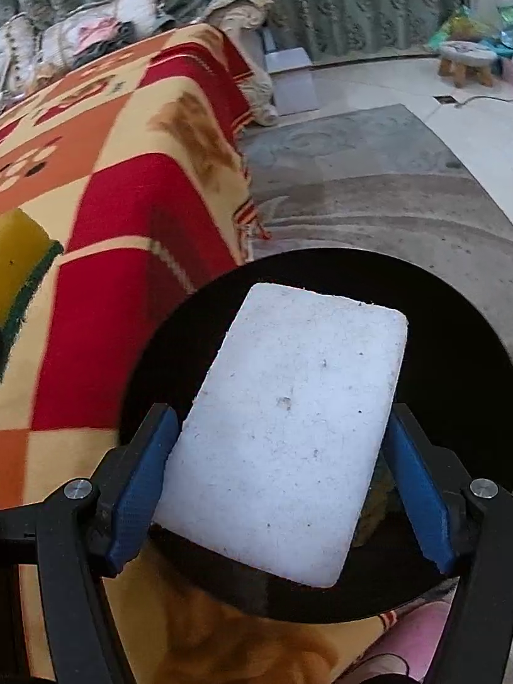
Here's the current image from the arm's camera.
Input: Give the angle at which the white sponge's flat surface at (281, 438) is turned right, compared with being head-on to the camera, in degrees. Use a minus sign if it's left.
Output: -7
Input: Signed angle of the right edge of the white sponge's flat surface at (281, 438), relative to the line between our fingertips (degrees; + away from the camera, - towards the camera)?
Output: -8
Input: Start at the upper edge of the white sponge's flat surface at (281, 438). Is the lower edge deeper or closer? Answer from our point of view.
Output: closer
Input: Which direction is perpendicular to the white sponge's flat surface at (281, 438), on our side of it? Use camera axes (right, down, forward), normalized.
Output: (-0.17, -0.49, -0.85)
